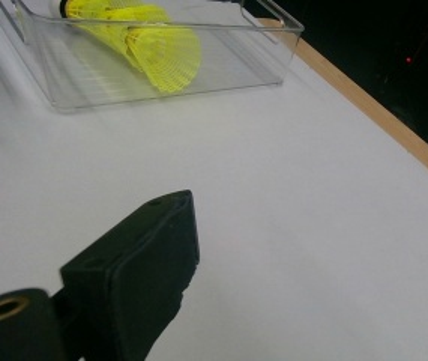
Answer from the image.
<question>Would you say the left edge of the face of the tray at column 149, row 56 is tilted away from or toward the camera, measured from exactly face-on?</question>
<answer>toward</answer>
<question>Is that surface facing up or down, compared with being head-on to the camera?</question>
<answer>down</answer>
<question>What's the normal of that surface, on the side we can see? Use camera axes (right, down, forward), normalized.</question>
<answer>[0.49, 0.75, -0.45]</answer>
